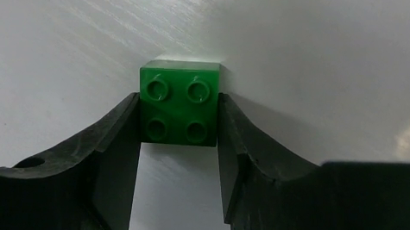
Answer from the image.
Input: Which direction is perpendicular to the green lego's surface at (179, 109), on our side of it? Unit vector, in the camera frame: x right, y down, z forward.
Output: x=-0.03, y=0.32, z=-0.95
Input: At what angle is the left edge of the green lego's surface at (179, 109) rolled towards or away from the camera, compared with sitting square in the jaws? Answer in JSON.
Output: {"direction": "away", "degrees": 4}
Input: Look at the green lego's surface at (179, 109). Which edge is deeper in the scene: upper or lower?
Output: Lower
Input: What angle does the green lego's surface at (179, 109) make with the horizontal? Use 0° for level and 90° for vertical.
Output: 3°
